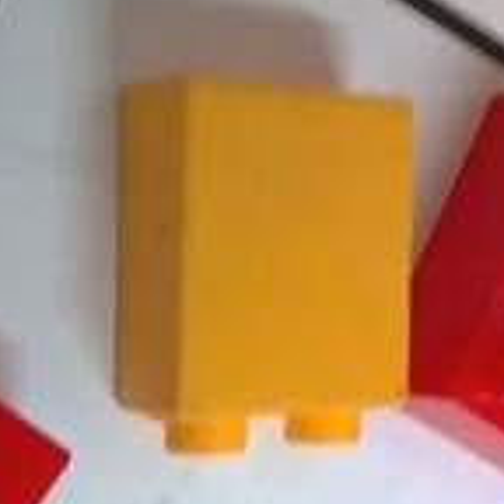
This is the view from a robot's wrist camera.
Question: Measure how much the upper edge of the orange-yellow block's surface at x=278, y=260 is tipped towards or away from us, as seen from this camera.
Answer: 1° towards

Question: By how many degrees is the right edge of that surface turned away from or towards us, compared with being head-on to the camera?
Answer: 30° away

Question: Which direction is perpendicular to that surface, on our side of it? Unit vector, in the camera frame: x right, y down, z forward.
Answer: [0.48, 0.00, -0.88]

